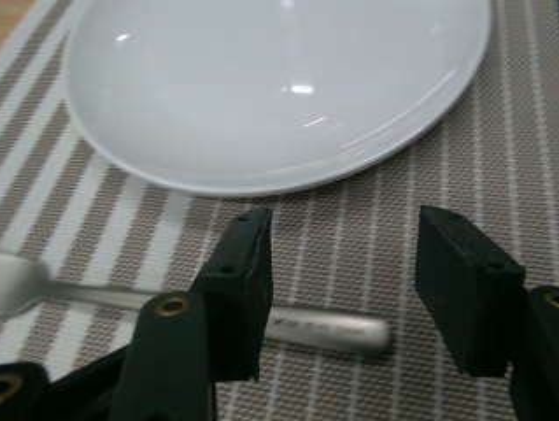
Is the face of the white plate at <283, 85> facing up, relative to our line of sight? yep
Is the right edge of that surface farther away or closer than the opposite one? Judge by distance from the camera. closer
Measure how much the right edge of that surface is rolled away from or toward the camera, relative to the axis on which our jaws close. toward the camera by 6 degrees
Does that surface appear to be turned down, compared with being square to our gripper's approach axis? nope
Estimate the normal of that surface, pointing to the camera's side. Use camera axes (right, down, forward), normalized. (-0.18, -0.45, -0.88)
